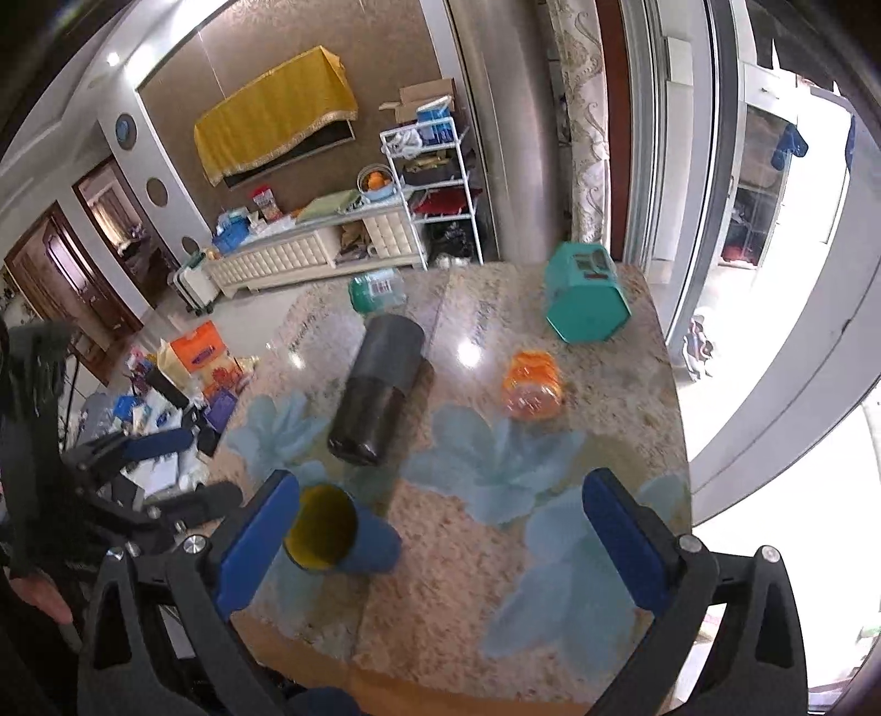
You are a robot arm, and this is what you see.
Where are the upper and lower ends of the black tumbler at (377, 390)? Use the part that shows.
(406, 318) and (350, 463)
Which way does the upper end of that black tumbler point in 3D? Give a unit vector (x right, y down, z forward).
(0.27, -0.83, 0.48)
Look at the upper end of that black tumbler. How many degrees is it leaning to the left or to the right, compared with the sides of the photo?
to the right by 21 degrees
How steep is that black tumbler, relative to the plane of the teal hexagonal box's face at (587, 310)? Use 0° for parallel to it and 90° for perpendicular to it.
80 degrees
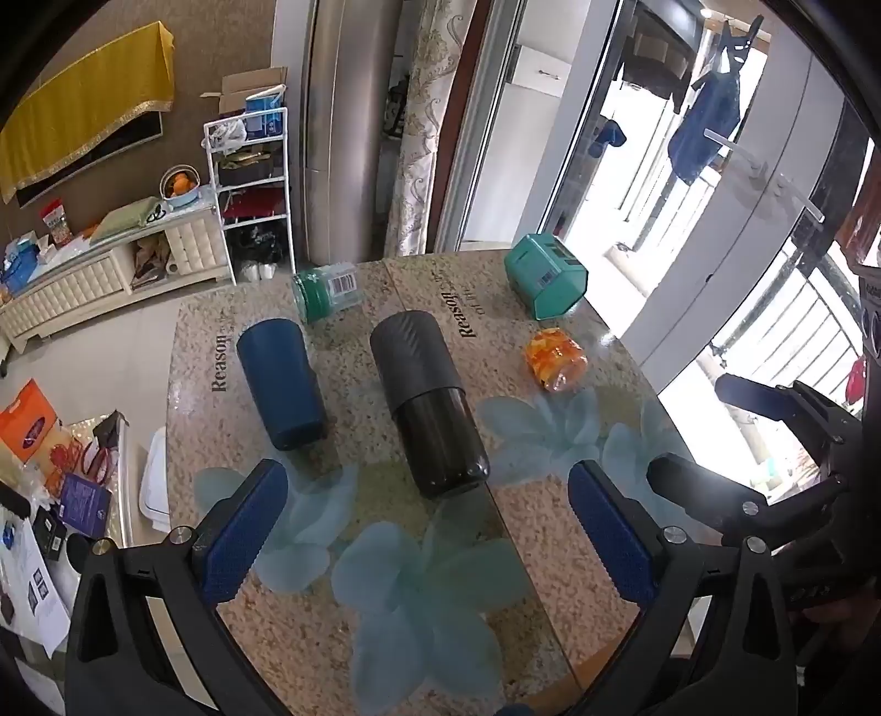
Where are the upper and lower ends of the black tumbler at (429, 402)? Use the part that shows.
(400, 312) and (458, 493)
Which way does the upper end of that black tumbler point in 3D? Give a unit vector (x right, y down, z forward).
(-0.30, -0.85, 0.43)
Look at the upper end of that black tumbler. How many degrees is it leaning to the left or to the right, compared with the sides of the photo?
to the left by 18 degrees
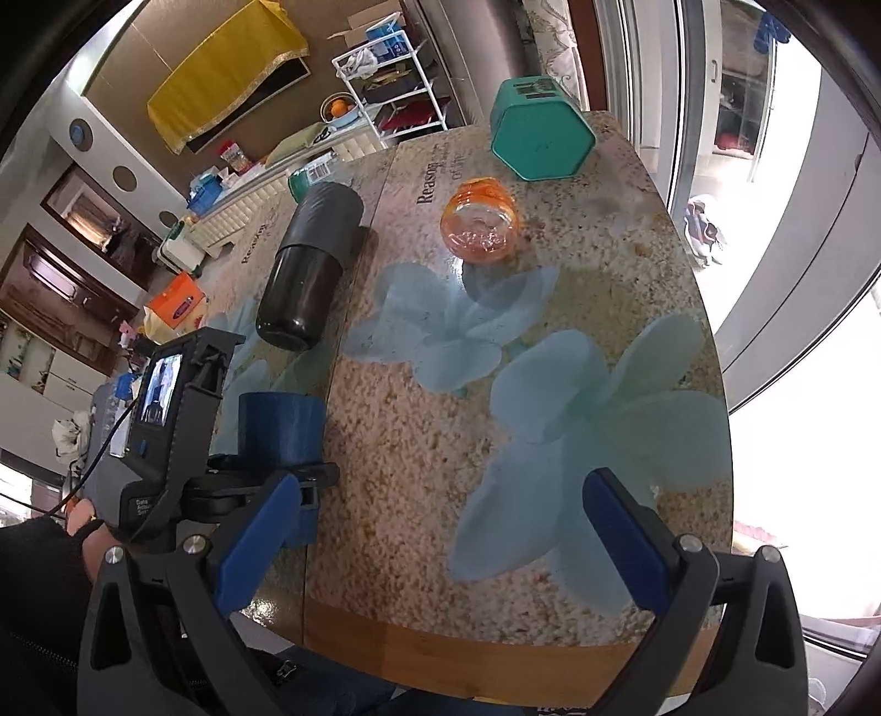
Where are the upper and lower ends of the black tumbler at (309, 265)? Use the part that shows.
(340, 184) and (285, 349)
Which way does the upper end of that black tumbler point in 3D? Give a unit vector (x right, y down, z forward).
(0.14, -0.95, 0.26)
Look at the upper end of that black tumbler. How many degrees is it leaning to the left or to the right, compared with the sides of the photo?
to the right by 18 degrees
